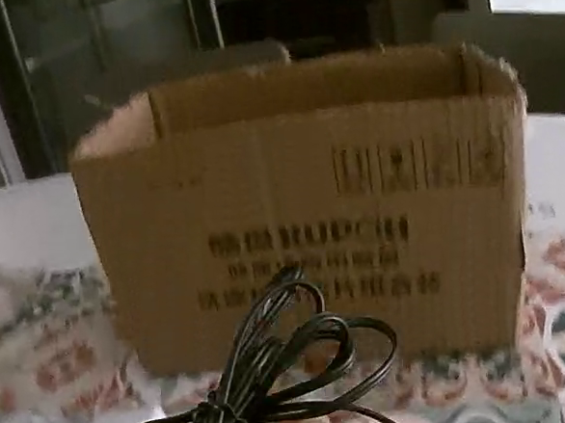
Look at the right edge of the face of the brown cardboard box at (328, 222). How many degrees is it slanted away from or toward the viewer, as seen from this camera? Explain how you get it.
Normal (right, down, forward): [-0.11, 0.46, -0.88]
Result: Toward by 3 degrees.

